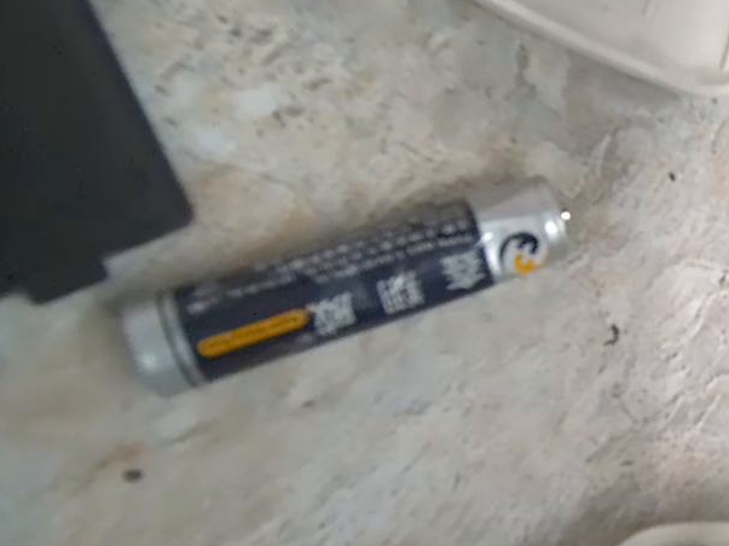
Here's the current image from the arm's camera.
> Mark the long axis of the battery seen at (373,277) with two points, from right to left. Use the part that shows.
(567,210) and (133,361)
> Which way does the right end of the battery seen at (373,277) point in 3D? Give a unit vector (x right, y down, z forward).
x=0.94, y=-0.33, z=-0.01
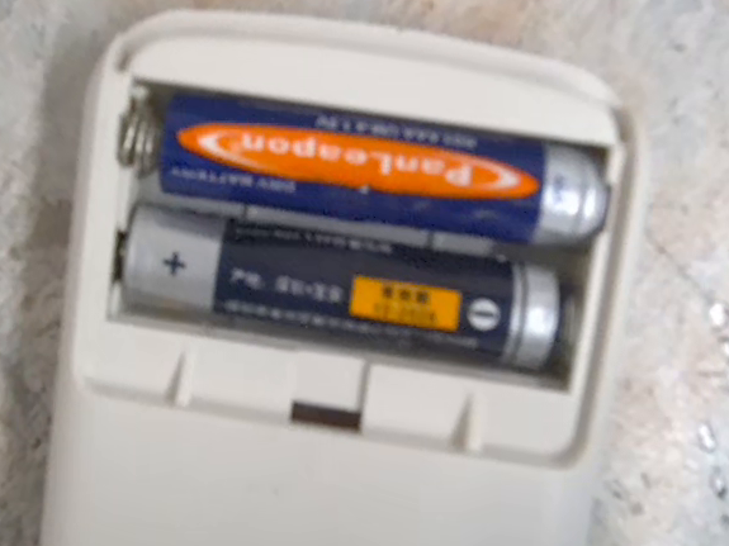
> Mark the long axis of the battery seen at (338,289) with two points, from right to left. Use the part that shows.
(566,330) and (120,250)
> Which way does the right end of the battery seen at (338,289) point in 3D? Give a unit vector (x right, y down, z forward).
x=0.98, y=0.16, z=0.07
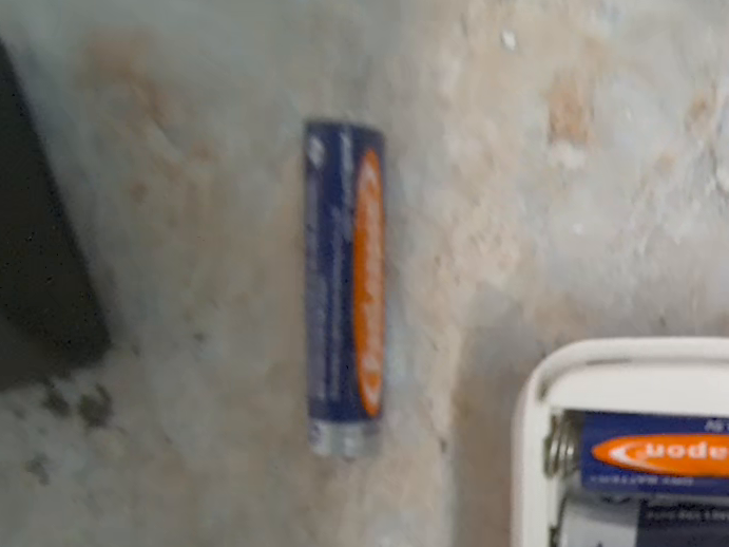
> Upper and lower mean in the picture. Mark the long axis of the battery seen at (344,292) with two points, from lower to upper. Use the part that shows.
(347,457) and (341,121)
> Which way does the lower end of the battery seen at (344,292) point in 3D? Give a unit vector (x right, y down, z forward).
x=-0.02, y=1.00, z=0.04
